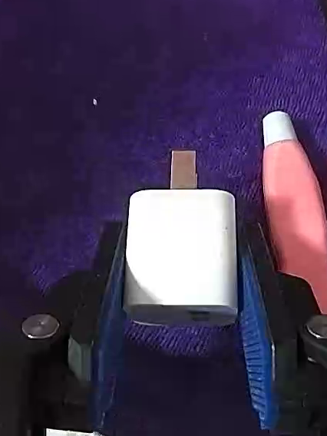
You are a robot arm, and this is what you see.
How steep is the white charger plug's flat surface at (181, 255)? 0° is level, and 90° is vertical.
2°
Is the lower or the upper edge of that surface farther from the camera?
the upper edge
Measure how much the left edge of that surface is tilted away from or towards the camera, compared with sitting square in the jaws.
5° away from the camera
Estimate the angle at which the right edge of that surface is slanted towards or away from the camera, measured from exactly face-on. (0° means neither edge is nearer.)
5° towards the camera
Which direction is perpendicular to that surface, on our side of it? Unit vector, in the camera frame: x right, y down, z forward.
(-0.12, -0.28, -0.95)
